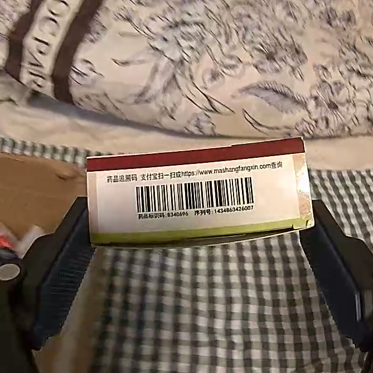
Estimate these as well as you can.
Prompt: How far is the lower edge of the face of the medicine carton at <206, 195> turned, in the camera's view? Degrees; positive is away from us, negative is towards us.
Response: -9

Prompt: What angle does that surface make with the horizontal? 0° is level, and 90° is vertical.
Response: 36°

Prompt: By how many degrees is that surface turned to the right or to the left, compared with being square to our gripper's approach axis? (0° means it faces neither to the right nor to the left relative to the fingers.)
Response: left by 2°

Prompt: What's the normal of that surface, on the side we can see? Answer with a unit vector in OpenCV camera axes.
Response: [-0.05, -0.18, -0.98]

